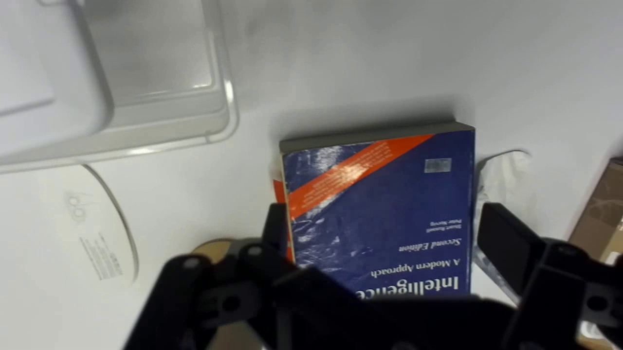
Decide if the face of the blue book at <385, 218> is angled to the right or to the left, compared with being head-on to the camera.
To the right.
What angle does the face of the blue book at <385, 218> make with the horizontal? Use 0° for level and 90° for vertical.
2 deg.
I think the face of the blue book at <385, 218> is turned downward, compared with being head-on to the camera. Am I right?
Yes.
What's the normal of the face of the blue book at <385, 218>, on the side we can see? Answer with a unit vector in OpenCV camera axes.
x=0.10, y=0.28, z=-0.95
